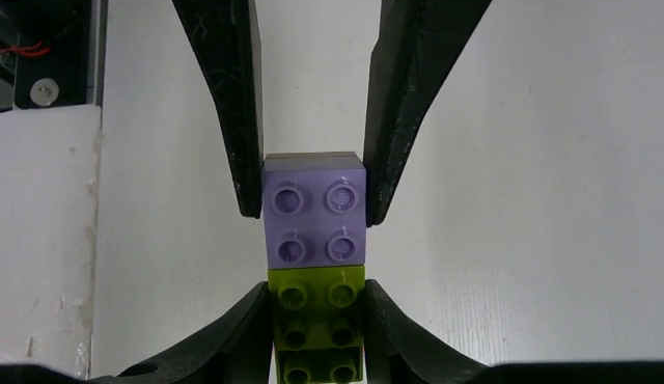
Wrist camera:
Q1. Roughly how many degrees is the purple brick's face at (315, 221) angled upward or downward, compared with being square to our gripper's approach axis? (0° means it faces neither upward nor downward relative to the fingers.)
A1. Up by 30 degrees.

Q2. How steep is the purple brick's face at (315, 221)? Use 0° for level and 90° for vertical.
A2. 31 degrees.

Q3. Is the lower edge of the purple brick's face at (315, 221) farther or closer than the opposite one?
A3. Farther.

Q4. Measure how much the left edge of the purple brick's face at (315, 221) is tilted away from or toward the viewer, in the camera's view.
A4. Toward by 2 degrees.

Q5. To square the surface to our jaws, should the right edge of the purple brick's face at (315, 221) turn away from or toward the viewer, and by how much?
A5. Turn it toward the viewer by 5 degrees.

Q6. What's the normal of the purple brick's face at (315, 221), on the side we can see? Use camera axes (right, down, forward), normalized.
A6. [0.08, 0.23, -0.97]

